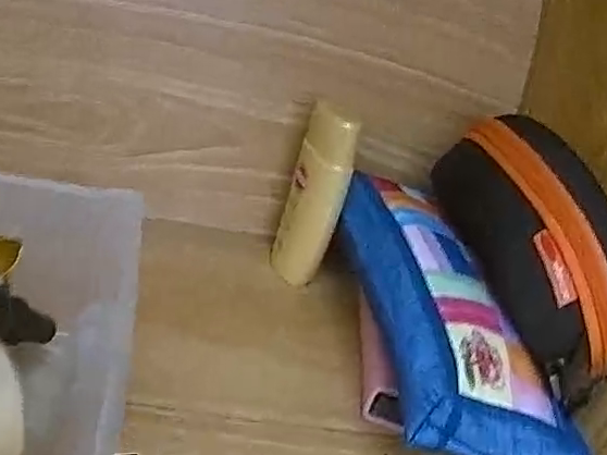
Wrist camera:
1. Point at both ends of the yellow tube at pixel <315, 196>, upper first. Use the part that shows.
<341, 108> and <285, 283>
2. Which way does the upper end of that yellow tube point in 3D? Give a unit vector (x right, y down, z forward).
x=0.32, y=-0.84, z=-0.44
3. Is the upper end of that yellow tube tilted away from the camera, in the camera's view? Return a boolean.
false
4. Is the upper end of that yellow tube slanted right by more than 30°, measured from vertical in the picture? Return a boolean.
false
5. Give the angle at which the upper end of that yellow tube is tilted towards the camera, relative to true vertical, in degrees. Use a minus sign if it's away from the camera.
1
